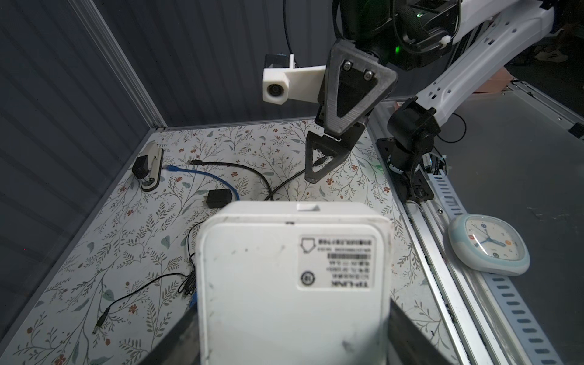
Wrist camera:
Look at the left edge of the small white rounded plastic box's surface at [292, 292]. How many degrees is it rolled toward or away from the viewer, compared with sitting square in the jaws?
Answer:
Away from the viewer by 1 deg
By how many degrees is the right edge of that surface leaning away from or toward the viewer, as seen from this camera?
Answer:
0 deg
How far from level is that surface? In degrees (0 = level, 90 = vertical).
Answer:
47 deg
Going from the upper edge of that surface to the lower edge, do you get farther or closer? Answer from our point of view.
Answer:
Farther
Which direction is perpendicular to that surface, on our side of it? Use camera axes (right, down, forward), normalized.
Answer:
x=0.00, y=0.10, z=-1.00
